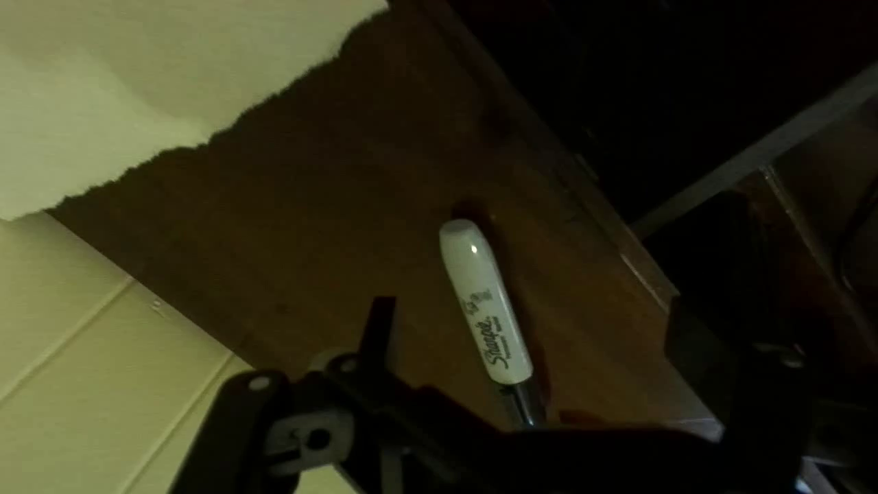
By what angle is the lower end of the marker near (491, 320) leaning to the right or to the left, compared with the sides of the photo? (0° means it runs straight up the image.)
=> 22° right
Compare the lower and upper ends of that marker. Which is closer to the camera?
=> Upper
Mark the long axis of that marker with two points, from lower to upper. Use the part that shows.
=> (534, 427) and (451, 221)
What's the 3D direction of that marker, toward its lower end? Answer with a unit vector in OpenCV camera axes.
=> [0.34, 0.79, 0.52]
